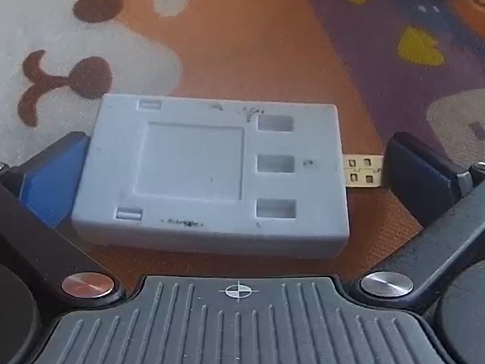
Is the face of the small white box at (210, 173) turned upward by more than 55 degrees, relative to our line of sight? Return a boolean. false
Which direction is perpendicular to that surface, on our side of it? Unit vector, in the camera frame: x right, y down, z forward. [0.04, -0.50, -0.87]
